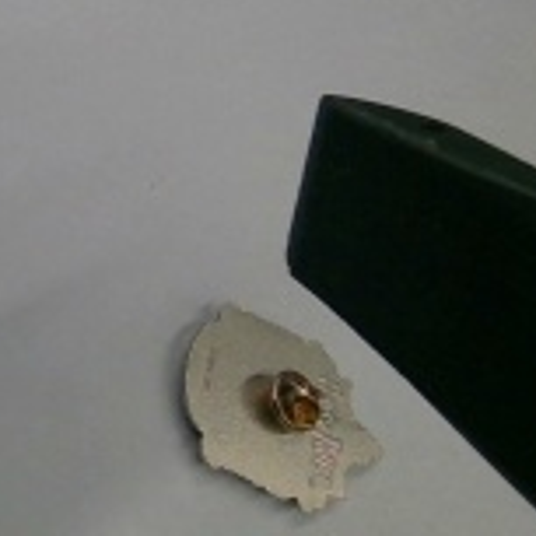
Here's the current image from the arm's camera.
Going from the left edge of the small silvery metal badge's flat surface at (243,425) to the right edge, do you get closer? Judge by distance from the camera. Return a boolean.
False
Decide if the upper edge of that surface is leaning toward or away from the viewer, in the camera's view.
Away
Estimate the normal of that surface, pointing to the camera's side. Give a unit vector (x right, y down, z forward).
[0.57, -0.36, -0.74]
